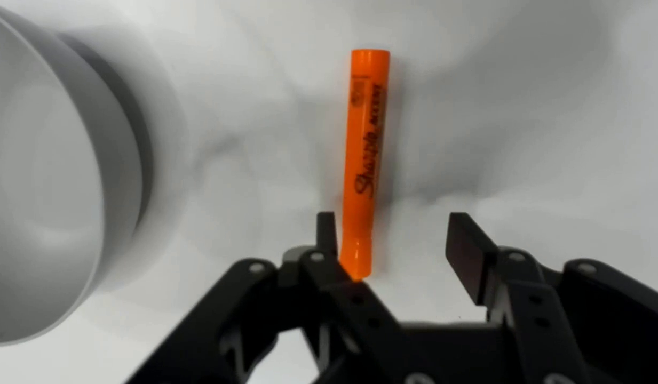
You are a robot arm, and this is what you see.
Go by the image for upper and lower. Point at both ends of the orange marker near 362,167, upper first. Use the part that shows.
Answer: 370,49 and 354,280
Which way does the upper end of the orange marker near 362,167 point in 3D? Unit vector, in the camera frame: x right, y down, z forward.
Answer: [0.05, -0.97, -0.25]
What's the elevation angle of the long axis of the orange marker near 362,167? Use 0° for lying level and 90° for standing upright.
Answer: 1 deg
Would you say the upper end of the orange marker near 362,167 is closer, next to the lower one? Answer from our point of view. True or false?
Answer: true
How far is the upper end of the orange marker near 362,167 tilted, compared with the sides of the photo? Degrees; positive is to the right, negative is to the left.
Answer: 4
